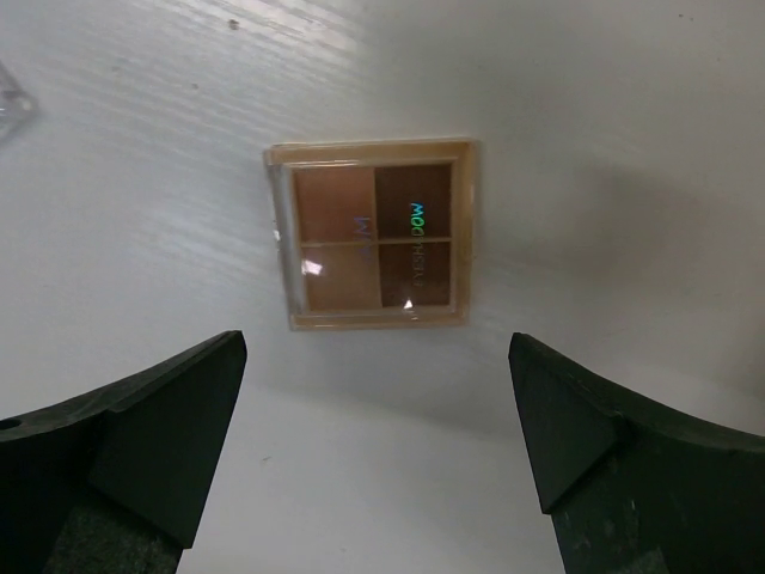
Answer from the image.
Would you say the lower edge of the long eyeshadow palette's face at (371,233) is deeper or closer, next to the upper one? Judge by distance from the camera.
Deeper
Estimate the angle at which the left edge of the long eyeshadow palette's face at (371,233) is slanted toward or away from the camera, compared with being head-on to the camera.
Away by 4°
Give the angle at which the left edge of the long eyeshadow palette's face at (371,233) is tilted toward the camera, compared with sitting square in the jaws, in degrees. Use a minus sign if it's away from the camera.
-1
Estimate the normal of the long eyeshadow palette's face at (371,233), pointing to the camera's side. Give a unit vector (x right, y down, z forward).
(-0.04, 0.44, -0.90)
